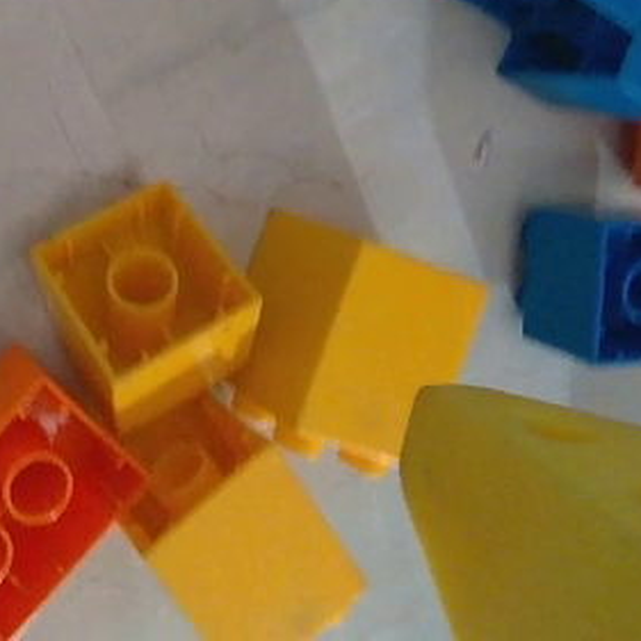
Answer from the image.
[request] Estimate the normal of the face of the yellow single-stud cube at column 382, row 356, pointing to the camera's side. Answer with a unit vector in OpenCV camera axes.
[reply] (0.55, 0.27, -0.79)
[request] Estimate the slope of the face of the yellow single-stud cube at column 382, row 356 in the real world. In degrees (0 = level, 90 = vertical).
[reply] 0 deg
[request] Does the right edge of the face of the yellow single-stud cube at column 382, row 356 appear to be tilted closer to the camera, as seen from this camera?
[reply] no
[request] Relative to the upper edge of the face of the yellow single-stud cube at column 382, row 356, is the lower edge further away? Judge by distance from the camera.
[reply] yes
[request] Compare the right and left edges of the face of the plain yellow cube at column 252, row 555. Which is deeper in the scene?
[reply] right
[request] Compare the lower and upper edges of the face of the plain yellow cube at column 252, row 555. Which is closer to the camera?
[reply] upper
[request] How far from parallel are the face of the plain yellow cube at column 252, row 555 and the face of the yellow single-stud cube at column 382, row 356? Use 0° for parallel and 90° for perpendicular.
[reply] 3 deg
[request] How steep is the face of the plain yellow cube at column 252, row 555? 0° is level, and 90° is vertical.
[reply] 3 deg
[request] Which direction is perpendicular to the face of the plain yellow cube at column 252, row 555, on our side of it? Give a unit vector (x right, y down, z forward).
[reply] (0.53, 0.23, -0.81)
